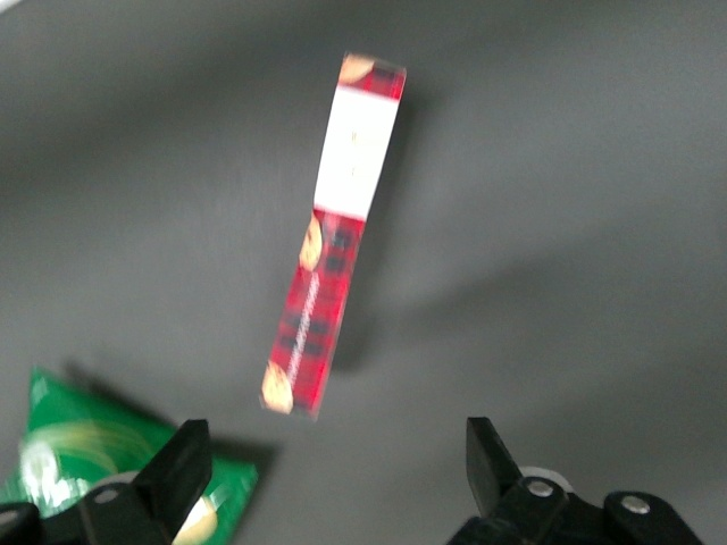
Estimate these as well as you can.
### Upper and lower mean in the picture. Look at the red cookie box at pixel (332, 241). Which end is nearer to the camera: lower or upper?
the upper end

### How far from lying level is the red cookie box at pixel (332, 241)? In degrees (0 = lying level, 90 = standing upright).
0 degrees

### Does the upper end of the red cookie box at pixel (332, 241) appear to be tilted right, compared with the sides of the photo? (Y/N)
Y

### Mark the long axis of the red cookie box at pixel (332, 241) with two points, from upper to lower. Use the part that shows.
(379, 60) and (286, 414)

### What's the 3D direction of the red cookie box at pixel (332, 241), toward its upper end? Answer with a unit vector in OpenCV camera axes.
[0.27, -0.95, -0.18]

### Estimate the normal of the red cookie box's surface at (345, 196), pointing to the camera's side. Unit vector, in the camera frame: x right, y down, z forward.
[-0.04, 0.16, -0.99]

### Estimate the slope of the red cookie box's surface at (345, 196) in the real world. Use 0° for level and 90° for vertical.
1 degree

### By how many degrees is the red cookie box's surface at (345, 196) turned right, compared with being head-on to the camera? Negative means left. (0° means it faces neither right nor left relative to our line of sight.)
-5

